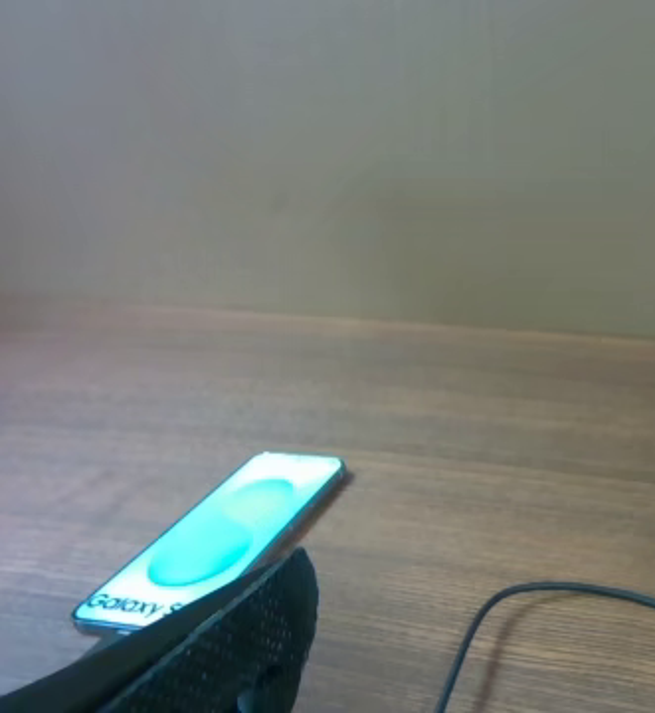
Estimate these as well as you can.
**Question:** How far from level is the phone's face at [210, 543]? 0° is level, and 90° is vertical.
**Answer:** 1°

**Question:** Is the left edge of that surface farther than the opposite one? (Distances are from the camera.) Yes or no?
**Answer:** yes

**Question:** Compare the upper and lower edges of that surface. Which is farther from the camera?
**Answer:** the upper edge

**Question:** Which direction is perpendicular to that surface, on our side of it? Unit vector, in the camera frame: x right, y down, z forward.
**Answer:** (-0.19, -0.90, -0.38)

